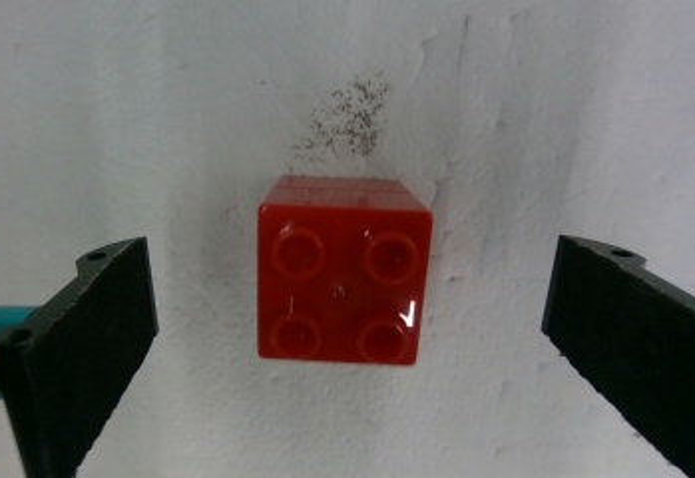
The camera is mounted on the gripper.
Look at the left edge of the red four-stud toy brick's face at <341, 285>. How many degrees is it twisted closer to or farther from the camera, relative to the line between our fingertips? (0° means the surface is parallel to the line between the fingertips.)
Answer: 2 degrees farther from the camera
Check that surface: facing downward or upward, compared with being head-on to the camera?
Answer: Downward
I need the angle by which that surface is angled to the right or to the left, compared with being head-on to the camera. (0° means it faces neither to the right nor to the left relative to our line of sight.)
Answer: 3 degrees to the right
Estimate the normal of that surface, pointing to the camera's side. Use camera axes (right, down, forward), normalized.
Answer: x=0.07, y=0.24, z=-0.97
